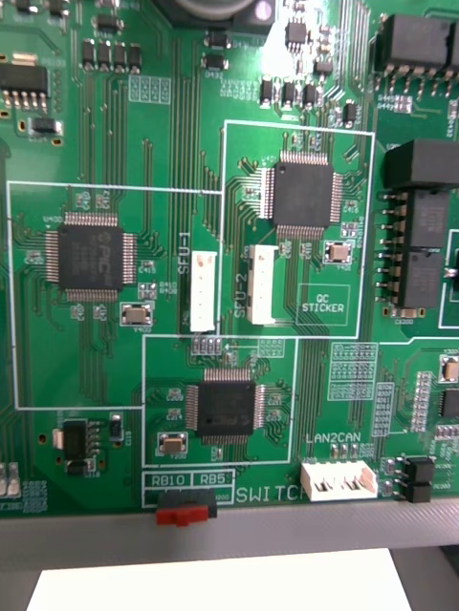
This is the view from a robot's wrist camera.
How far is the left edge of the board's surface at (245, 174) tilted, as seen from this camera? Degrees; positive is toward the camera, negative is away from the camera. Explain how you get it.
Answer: Normal (right, down, forward): [0.13, 0.14, -0.98]
Result: 10
